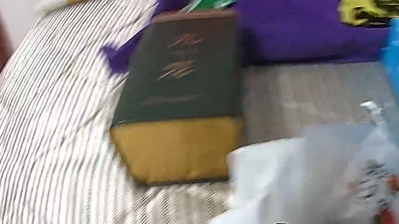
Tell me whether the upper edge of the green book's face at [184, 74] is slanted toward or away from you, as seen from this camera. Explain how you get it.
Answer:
Normal (right, down, forward): [-0.13, -0.69, -0.71]
Result: Away.
